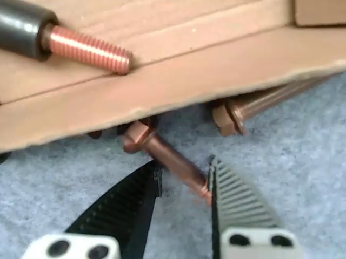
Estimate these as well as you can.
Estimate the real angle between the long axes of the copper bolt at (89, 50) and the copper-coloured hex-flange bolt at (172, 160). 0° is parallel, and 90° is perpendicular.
22 degrees
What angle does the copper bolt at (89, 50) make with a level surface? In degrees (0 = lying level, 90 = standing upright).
0 degrees
